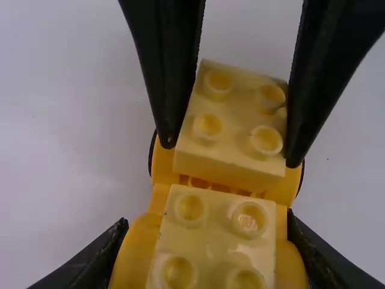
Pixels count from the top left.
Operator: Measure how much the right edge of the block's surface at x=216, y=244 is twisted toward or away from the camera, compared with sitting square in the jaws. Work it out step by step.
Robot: Normal (right, down, forward): [0.01, -0.50, -0.87]
Line between the fingertips: [1.00, -0.01, -0.03]
Result: 2° away
